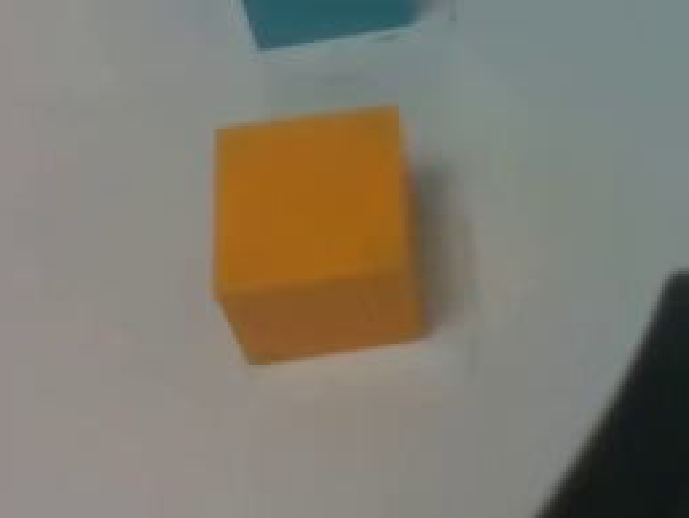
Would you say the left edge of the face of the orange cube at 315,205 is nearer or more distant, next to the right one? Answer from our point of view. More distant.
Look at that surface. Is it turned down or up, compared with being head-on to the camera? Up.
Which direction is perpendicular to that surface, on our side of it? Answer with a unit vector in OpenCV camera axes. x=-0.14, y=-0.45, z=-0.88
